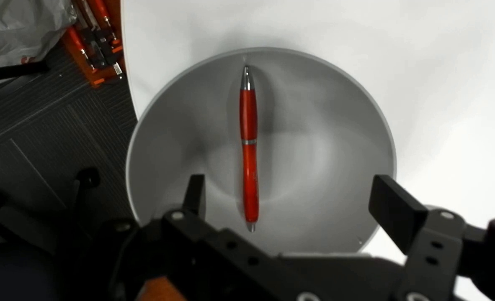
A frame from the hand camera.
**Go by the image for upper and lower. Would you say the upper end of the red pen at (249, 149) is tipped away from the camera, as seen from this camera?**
No.

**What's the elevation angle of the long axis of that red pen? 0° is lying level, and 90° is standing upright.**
5 degrees.

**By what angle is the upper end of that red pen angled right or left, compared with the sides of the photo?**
Left by 2 degrees.

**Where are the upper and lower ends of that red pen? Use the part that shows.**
(246, 66) and (251, 231)

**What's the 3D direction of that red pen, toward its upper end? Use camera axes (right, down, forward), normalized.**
(-0.03, -0.90, -0.43)

